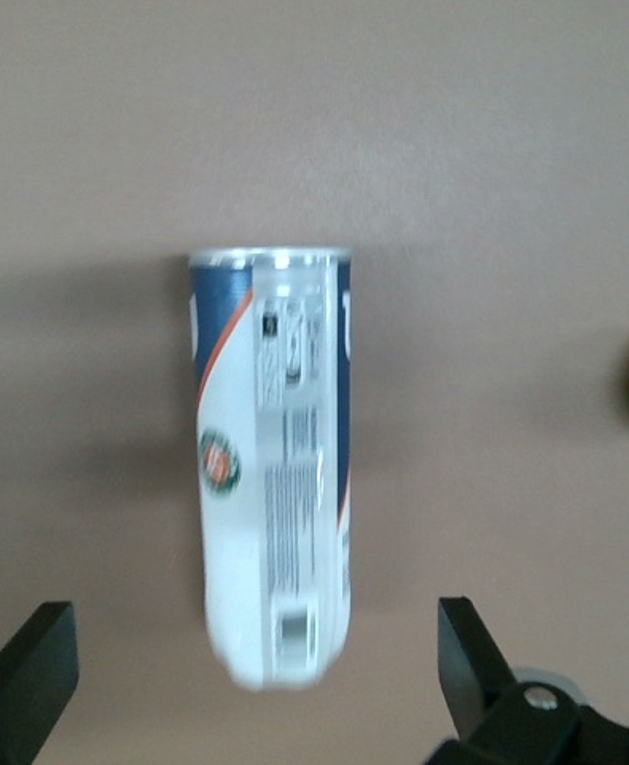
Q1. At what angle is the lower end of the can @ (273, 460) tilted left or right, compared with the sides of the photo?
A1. 4° right.

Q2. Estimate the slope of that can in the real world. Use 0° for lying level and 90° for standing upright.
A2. 0°.

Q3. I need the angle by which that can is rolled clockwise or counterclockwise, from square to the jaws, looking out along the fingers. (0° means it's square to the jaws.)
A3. 2° counterclockwise.

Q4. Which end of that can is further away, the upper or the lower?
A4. The lower end.

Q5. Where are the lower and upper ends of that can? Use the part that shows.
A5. (288, 688) and (259, 248)

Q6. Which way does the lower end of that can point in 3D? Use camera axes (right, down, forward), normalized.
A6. (0.04, 0.97, 0.24)

